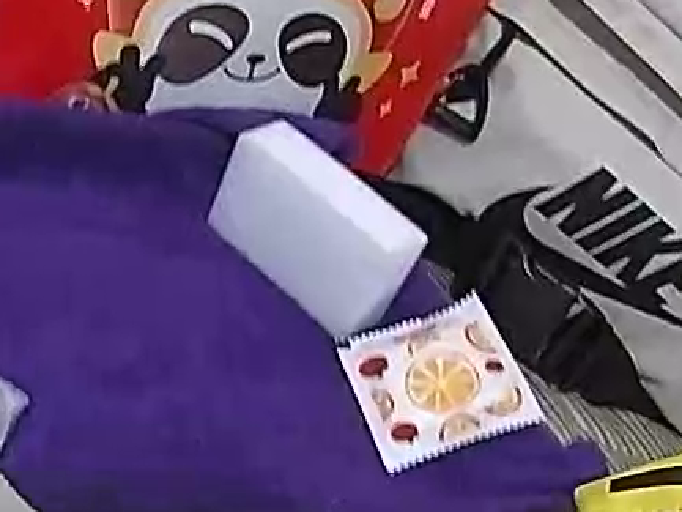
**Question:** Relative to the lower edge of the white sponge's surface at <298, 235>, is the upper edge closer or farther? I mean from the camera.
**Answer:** closer

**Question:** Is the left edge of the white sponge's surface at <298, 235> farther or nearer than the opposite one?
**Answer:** farther

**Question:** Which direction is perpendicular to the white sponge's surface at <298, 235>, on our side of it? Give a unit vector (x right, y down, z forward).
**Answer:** [-0.53, 0.28, -0.80]

